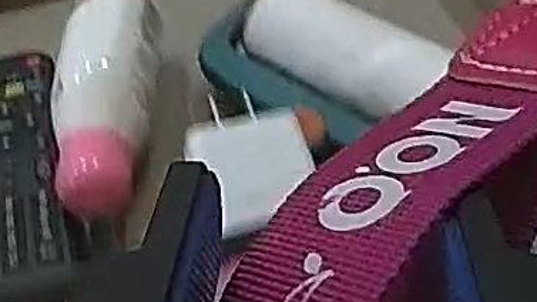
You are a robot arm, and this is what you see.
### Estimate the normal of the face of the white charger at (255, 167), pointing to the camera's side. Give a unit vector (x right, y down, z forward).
(0.09, -0.47, -0.88)

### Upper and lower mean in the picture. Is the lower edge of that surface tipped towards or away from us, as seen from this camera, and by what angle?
Towards by 27°

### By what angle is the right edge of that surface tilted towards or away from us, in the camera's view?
Away by 5°

